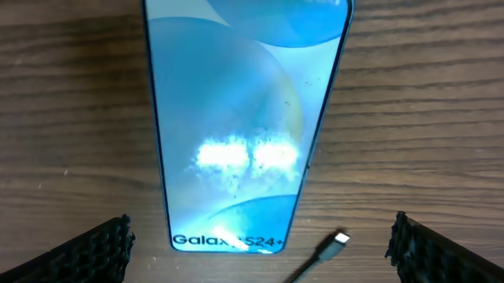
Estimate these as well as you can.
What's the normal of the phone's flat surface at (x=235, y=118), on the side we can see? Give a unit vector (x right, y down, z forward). (0.04, 0.56, -0.83)
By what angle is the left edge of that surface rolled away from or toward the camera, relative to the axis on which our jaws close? toward the camera by 3 degrees
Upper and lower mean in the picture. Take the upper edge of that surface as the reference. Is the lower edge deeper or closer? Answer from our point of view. deeper
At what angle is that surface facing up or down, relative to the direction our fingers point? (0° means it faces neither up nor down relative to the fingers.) down by 8 degrees
